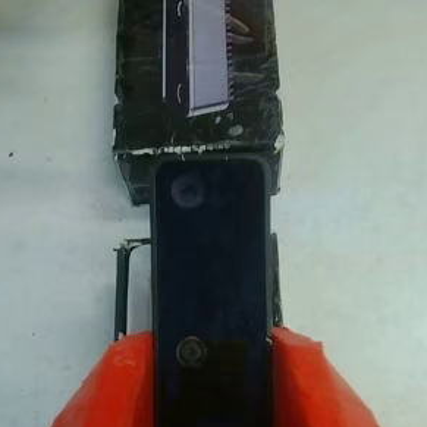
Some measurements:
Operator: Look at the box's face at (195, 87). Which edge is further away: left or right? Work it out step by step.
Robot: Normal (right, down, forward): x=-0.10, y=-0.56, z=-0.82
Result: Left.
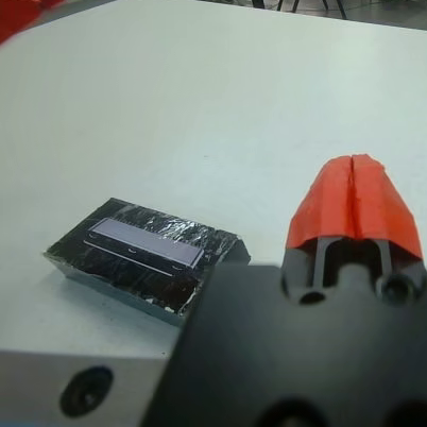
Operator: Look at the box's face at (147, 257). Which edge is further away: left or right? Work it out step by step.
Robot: Normal (right, down, forward): x=-0.33, y=-0.61, z=-0.72
Result: Left.
